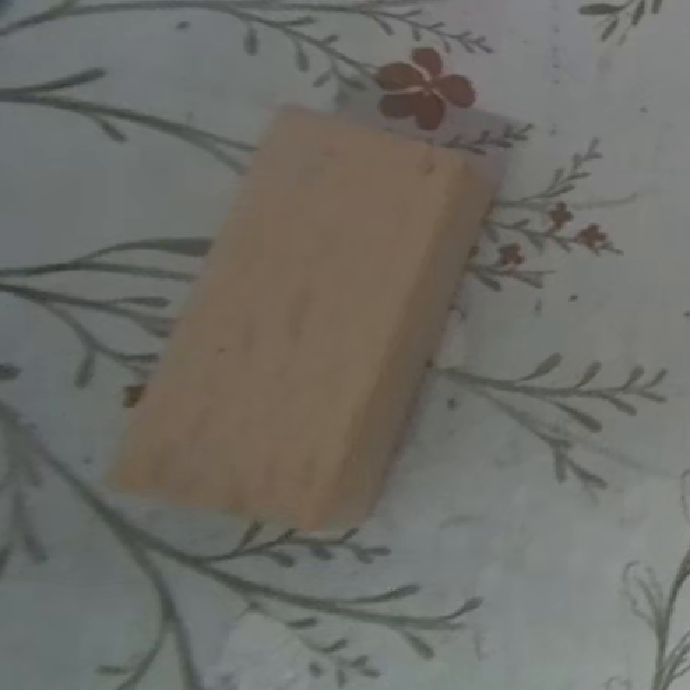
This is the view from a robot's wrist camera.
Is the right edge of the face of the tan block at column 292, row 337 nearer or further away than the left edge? nearer
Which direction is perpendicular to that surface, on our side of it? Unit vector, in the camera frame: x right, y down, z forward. [-0.44, -0.10, -0.89]
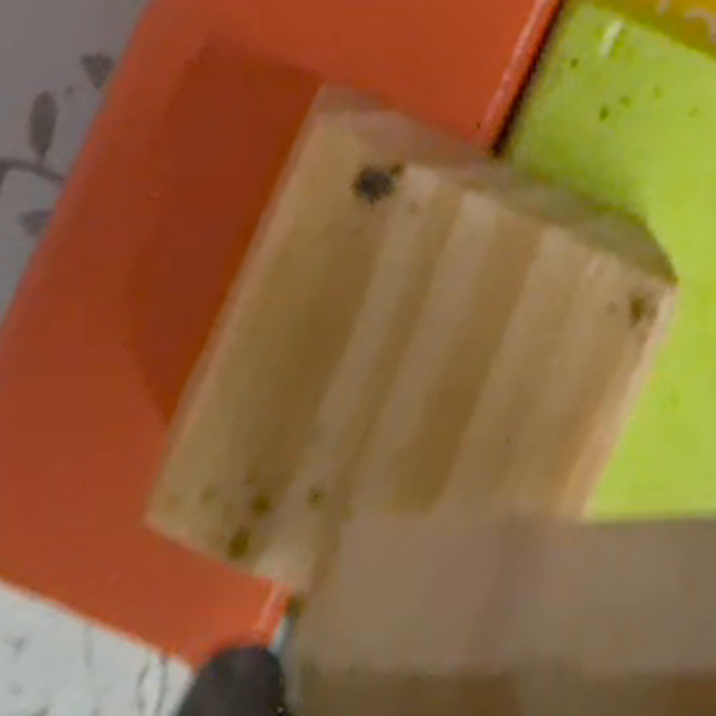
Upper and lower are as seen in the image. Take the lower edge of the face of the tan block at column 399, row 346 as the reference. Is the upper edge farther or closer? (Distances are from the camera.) closer
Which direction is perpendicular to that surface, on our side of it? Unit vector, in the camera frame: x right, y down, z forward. [-0.01, 0.34, -0.94]
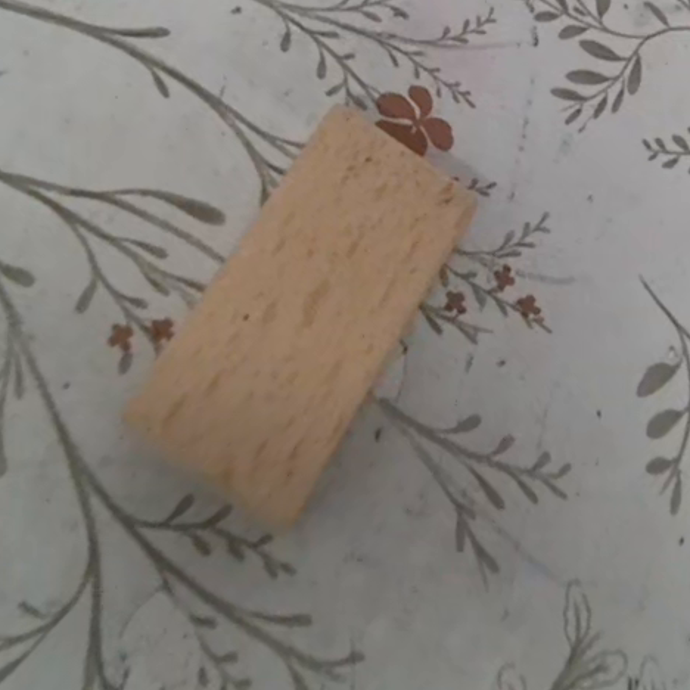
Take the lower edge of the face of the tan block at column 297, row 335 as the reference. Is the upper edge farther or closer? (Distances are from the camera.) farther
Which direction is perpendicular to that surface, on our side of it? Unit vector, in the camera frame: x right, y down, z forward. [0.10, -0.21, -0.97]
